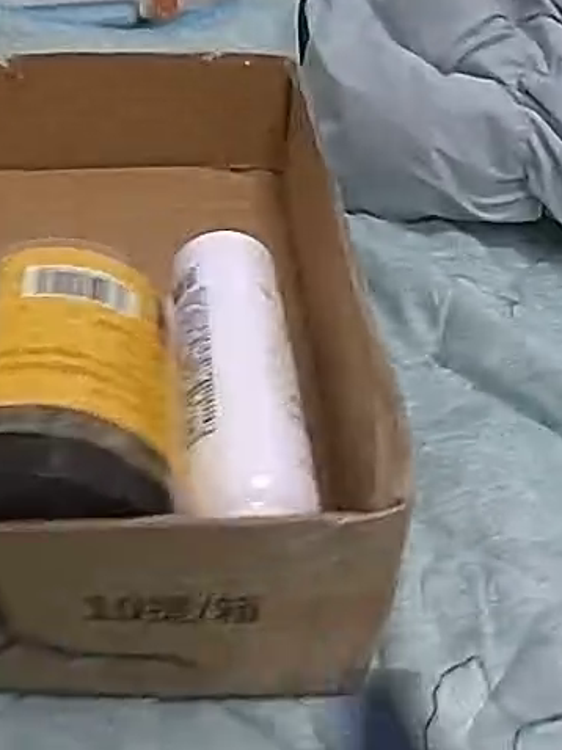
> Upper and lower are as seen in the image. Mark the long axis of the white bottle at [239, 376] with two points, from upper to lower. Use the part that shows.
[221, 230] and [256, 522]
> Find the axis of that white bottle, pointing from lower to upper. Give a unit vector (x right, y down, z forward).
x=-0.11, y=-0.63, z=0.77
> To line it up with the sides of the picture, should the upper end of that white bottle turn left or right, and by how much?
turn it 7° right
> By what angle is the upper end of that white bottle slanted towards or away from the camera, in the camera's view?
52° away
